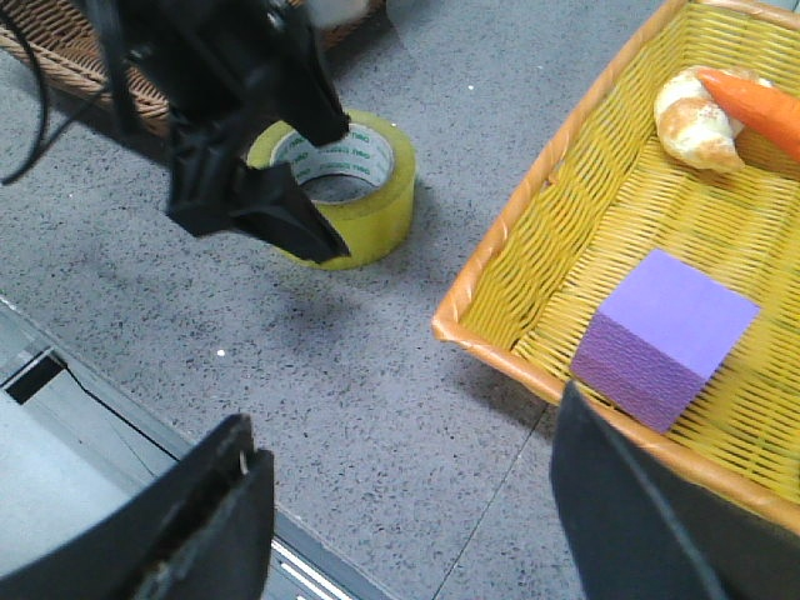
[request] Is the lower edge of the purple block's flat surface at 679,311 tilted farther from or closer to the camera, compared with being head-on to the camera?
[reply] Closer.
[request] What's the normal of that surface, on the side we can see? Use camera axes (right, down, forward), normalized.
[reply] [0.03, -0.60, -0.80]
